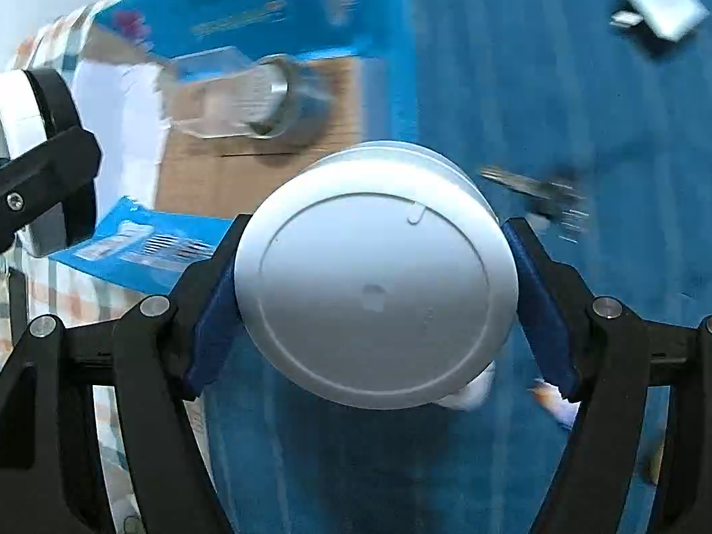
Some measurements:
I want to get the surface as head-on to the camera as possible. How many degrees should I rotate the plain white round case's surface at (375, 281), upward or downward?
turn it 25 deg upward

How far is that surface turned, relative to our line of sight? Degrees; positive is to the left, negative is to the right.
7

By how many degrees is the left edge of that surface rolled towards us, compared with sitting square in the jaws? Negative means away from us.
-6

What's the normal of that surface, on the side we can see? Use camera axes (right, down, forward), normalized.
x=-0.16, y=0.38, z=-0.91

